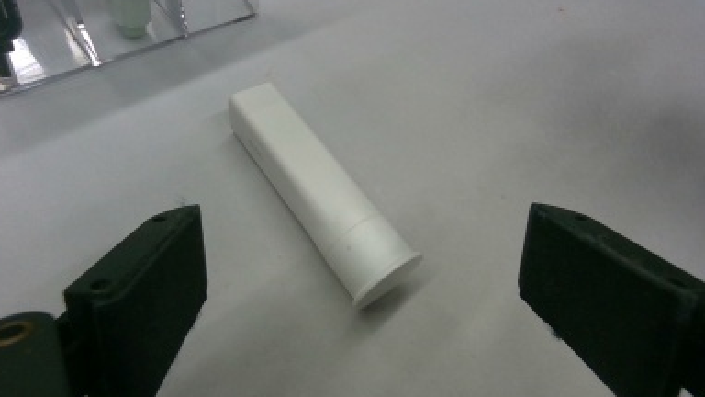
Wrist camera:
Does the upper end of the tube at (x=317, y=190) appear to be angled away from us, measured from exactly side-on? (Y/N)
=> Y
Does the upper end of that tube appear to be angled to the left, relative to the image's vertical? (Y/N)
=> Y
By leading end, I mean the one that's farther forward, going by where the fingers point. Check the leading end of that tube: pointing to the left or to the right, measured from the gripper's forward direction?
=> Left
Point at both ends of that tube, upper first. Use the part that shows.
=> (x=245, y=86) and (x=389, y=291)
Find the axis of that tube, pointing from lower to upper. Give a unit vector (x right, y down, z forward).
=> x=-0.55, y=-0.74, z=0.38
